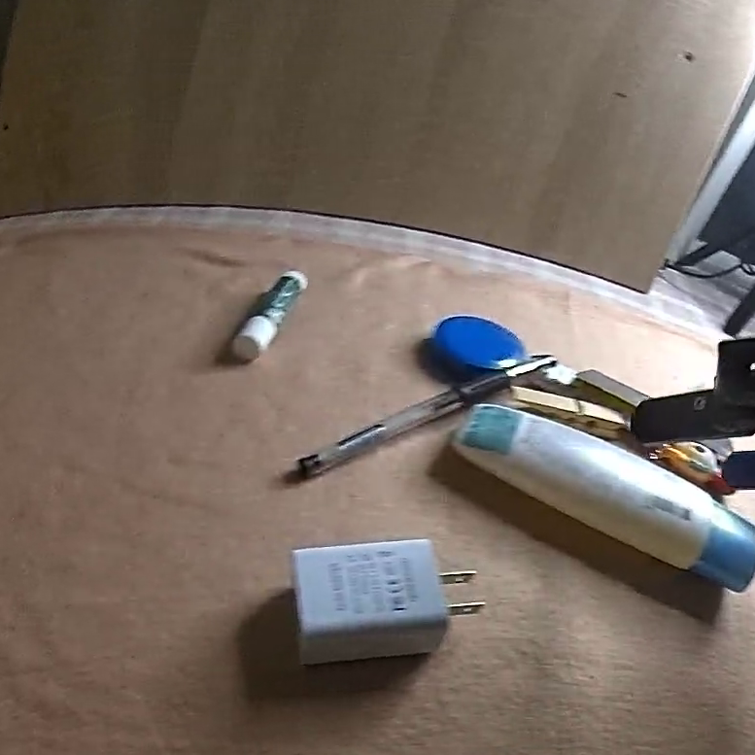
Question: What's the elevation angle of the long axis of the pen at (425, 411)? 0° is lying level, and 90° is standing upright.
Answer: 4°

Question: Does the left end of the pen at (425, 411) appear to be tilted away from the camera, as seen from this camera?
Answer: no

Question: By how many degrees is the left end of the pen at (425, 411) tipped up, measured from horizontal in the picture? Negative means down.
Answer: -24

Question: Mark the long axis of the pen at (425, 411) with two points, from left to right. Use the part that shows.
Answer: (298, 473) and (555, 357)

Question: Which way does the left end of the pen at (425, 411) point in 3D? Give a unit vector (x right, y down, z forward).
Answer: x=-0.79, y=0.32, z=-0.51

